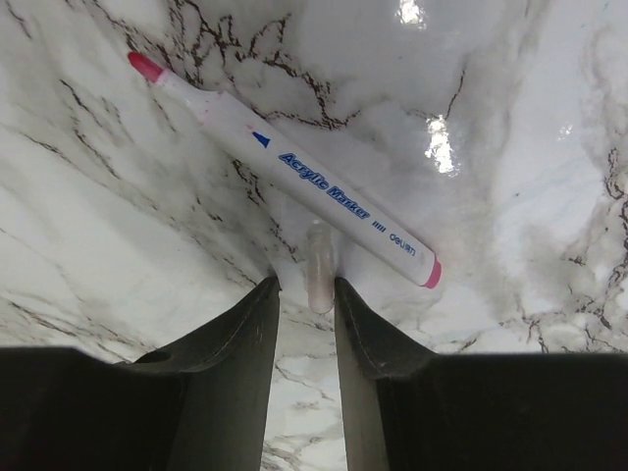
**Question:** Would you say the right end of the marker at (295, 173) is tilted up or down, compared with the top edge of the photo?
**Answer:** down

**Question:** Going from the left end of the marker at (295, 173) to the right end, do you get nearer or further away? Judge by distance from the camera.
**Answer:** further away

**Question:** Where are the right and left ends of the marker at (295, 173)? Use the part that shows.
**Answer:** (440, 280) and (130, 51)

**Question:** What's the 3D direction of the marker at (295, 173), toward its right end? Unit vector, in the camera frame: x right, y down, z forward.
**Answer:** [0.75, 0.49, 0.45]

